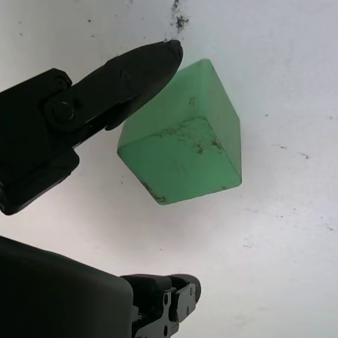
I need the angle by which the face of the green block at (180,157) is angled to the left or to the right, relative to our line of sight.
Left by 8 degrees
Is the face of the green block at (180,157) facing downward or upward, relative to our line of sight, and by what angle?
Down by 44 degrees
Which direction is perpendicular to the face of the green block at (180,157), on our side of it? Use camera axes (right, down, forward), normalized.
x=-0.13, y=0.71, z=-0.69
